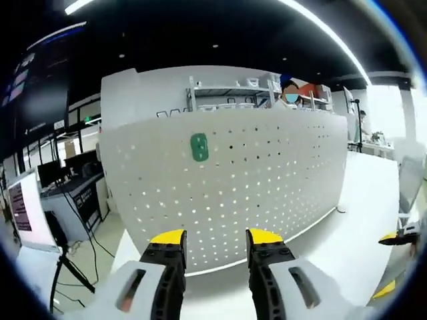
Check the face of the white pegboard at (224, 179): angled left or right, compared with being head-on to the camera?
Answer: Right.
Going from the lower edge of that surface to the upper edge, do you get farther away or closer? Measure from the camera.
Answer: Closer.
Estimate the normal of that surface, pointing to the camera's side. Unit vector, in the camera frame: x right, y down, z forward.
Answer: [0.25, 0.18, -0.95]
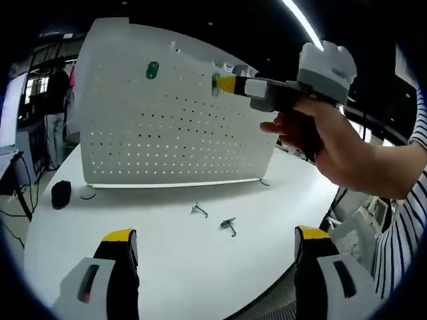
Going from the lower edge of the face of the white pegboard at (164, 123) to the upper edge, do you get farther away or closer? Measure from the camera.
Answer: Closer.
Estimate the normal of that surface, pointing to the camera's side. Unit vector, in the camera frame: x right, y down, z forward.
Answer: [0.49, 0.41, -0.77]
